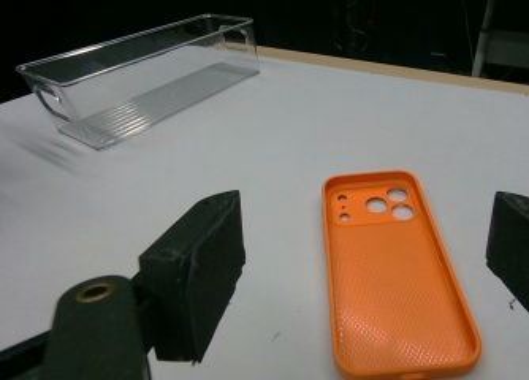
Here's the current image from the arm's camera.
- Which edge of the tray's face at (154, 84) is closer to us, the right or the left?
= the left edge
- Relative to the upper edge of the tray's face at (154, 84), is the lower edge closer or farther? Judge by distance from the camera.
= farther
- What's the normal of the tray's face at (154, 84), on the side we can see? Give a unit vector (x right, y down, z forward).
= (0.76, 0.39, -0.52)
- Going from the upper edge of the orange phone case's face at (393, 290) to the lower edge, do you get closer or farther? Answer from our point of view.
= closer
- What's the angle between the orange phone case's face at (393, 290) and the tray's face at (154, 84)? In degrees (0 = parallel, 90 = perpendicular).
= 82°
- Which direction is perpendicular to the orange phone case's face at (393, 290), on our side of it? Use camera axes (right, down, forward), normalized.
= (-0.20, -0.76, -0.61)
